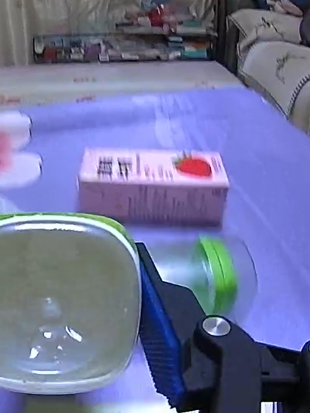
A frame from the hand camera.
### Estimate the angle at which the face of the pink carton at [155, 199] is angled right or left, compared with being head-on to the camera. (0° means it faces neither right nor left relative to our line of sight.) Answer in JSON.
{"direction": "right", "degrees": 3}

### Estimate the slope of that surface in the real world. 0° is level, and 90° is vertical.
84°

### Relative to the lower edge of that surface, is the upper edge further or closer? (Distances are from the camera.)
closer

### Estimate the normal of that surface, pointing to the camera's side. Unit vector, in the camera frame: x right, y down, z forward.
[0.04, 0.55, -0.83]

